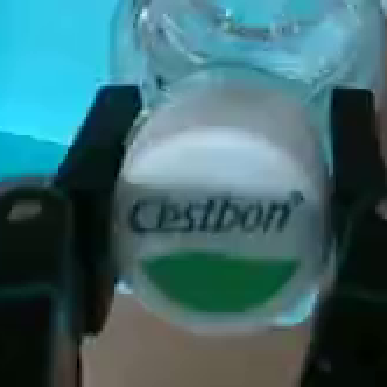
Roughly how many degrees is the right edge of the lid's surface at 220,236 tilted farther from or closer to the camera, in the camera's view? closer to the camera by 4 degrees
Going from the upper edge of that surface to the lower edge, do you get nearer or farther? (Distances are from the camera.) farther
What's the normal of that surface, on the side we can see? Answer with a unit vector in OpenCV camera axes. x=-0.09, y=0.49, z=-0.87
